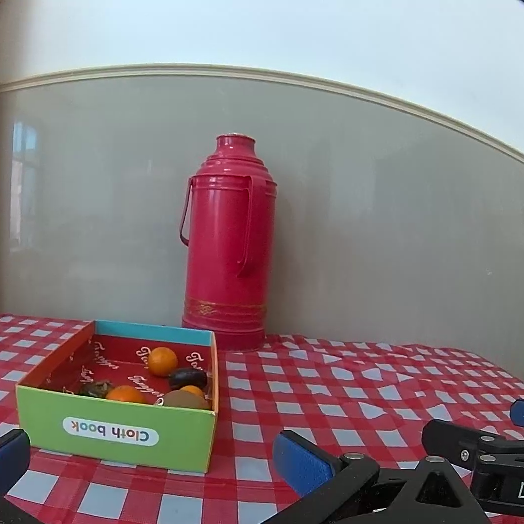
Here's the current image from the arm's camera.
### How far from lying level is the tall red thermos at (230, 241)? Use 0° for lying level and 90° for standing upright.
89°

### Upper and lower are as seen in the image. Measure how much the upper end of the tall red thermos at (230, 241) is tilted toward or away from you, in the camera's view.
toward me by 1°

